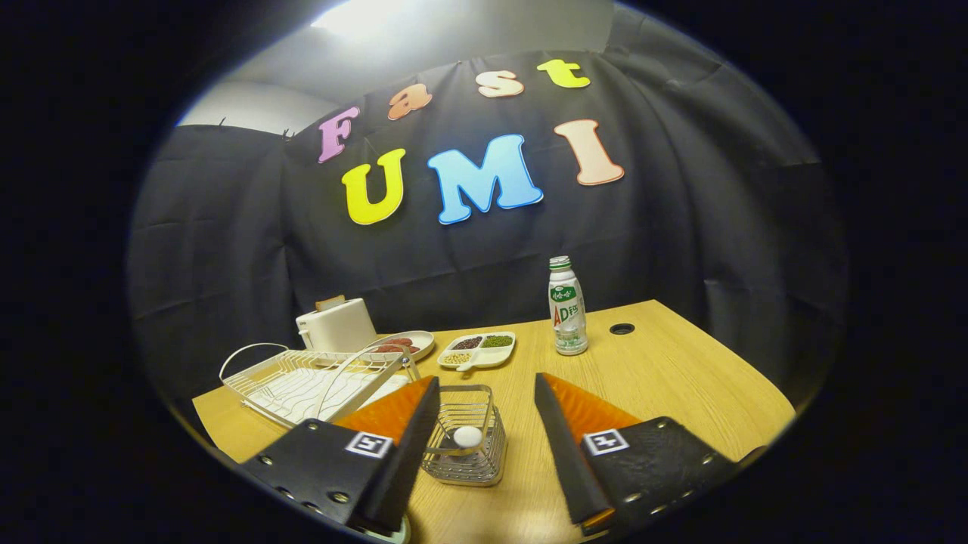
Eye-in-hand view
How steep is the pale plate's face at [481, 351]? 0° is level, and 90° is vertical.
2 degrees.

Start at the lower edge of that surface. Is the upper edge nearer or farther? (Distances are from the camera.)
Farther.

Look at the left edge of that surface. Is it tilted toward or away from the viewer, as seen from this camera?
Away from the viewer.

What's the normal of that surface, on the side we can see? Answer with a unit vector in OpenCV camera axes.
x=-0.20, y=-0.98, z=-0.10

